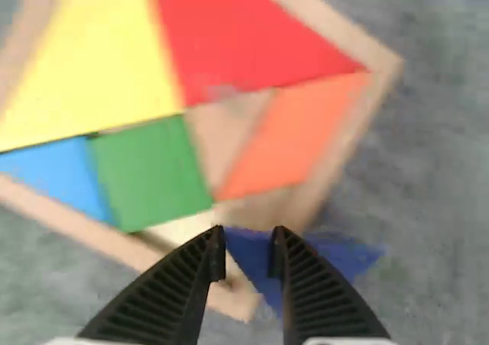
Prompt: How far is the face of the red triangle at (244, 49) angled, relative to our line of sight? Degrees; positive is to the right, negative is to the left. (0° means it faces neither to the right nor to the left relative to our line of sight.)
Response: 5

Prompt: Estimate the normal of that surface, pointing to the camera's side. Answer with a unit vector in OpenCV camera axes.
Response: x=0.09, y=0.09, z=-0.99

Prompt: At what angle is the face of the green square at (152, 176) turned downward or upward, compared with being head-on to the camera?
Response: Down by 8°

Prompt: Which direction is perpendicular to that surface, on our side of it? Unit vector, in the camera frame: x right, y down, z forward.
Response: x=0.09, y=0.12, z=-0.99

